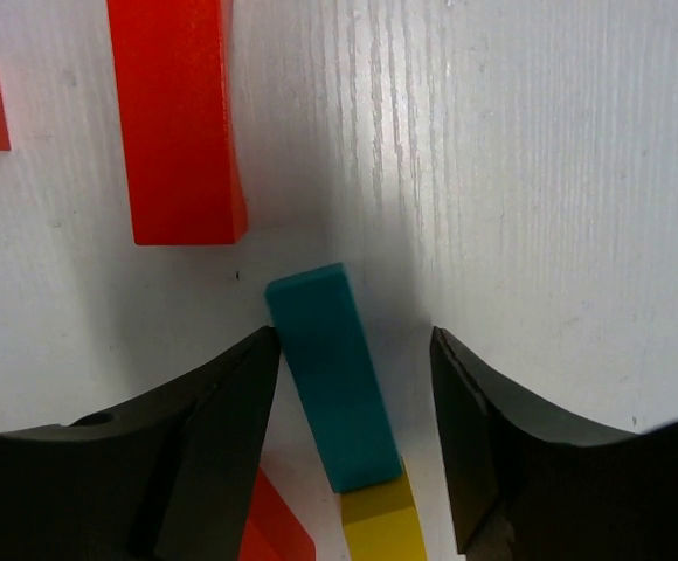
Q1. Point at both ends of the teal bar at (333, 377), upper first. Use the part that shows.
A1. (302, 272) and (366, 489)

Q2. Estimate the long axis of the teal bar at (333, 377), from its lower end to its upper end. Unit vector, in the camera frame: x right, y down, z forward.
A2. (-0.26, -0.94, -0.22)

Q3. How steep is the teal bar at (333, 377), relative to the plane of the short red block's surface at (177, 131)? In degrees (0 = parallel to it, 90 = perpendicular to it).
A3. 3 degrees

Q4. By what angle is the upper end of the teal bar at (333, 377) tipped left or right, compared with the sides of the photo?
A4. 17 degrees left

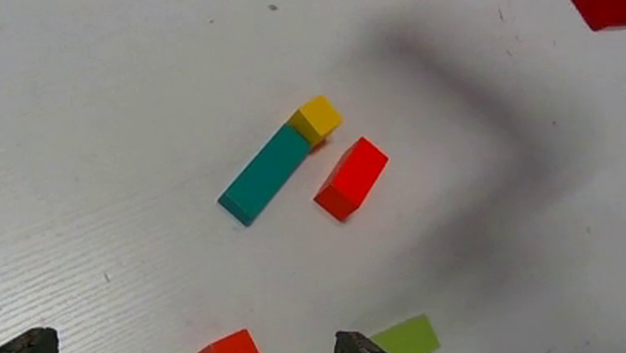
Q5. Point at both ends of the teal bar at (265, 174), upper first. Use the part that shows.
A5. (299, 133) and (233, 214)

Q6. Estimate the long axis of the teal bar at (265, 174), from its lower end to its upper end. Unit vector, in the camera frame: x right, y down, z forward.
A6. (0.49, -0.64, 0.60)

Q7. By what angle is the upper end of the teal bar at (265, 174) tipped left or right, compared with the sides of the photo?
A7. 39 degrees right

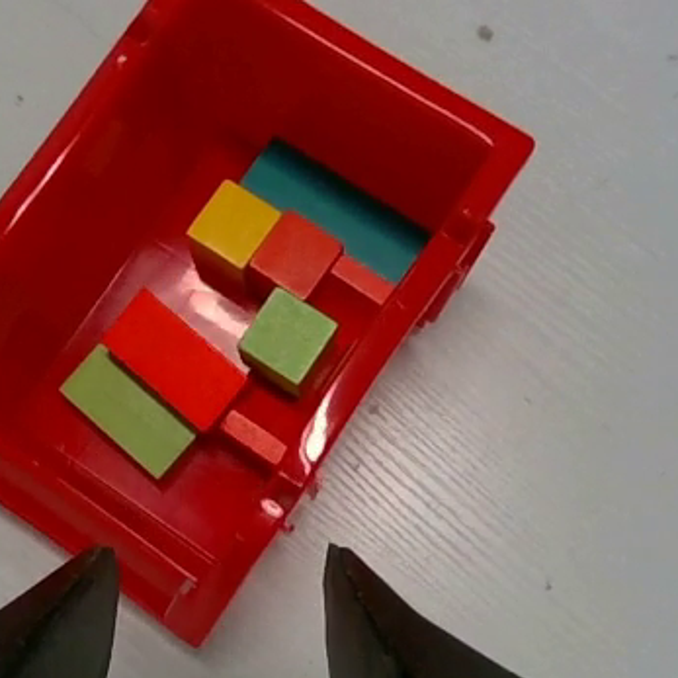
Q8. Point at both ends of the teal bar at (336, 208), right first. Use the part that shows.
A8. (415, 260) and (255, 156)

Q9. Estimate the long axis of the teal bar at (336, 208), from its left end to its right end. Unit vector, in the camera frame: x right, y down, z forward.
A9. (0.83, 0.55, -0.10)

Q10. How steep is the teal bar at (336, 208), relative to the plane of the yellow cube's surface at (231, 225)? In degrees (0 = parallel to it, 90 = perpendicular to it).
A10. 1 degree

